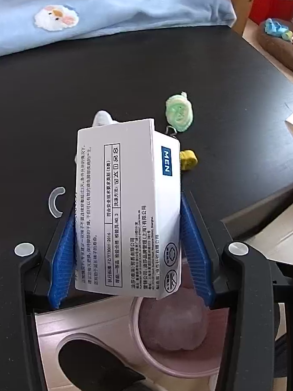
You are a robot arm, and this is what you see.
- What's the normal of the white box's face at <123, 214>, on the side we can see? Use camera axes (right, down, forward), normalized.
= x=-0.30, y=-0.03, z=-0.95
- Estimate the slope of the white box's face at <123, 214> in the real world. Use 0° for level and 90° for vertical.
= 34 deg.
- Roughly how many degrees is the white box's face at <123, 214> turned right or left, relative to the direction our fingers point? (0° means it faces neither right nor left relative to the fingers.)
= Left by 25 deg.
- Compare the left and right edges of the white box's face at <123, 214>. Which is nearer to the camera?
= Right.
